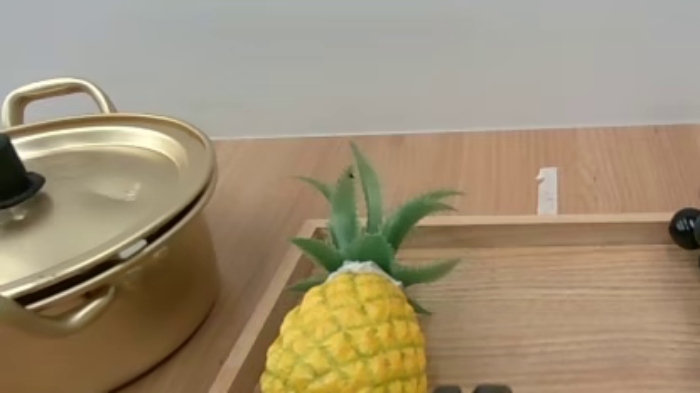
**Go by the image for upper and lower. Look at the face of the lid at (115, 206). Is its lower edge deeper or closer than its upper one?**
closer

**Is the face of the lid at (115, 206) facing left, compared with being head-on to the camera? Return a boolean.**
true

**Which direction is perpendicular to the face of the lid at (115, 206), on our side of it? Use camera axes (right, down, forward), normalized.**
[-0.13, -0.86, -0.49]

